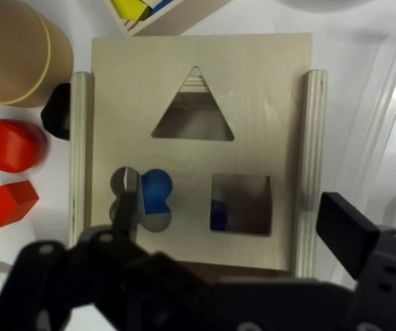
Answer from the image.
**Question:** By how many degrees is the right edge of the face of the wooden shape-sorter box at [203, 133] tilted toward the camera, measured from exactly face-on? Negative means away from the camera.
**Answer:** 2

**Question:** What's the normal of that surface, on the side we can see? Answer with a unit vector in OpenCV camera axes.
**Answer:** x=-0.05, y=0.03, z=-1.00

